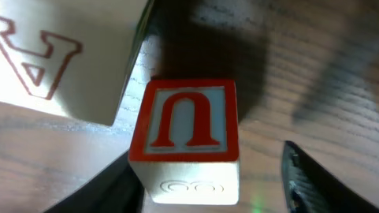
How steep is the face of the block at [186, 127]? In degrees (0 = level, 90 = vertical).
85 degrees.
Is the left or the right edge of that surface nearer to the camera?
The right edge.
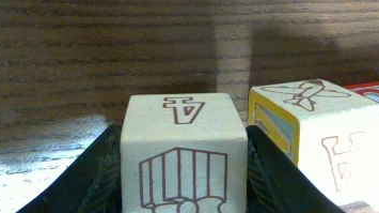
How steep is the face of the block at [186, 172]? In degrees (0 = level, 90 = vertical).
14 degrees.
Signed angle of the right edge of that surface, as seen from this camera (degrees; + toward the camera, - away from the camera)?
-6
